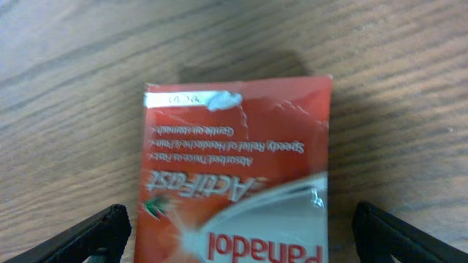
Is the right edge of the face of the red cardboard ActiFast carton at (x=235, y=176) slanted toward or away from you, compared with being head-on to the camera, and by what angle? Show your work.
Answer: Normal (right, down, forward): [-0.26, -0.13, -0.96]
Result: Toward me by 15 deg
